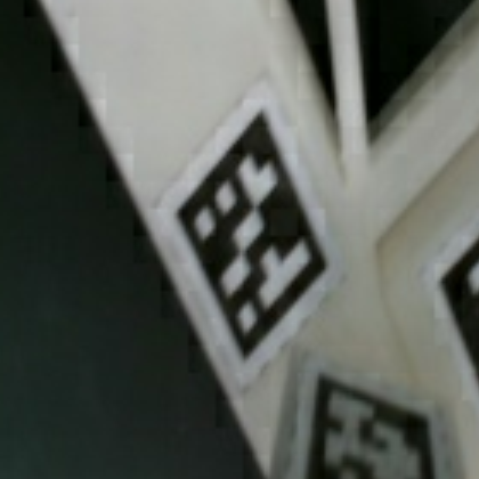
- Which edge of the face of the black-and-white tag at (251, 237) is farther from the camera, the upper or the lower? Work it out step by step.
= Normal (right, down, forward): x=-0.20, y=0.30, z=-0.93
Result: the lower edge
